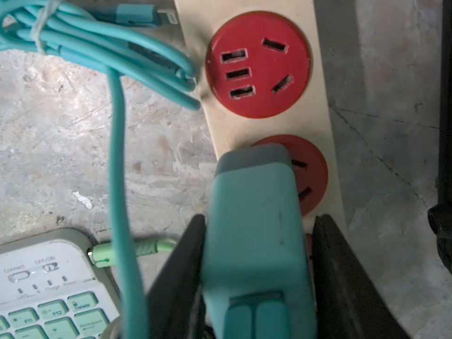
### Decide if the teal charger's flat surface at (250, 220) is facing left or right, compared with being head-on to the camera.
left

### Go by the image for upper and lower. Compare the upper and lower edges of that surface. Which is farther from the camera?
upper

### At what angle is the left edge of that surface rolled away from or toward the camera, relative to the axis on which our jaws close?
away by 7 degrees

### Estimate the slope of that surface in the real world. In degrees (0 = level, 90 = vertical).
83 degrees

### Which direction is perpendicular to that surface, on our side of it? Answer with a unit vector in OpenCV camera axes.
x=-0.16, y=-0.72, z=-0.67

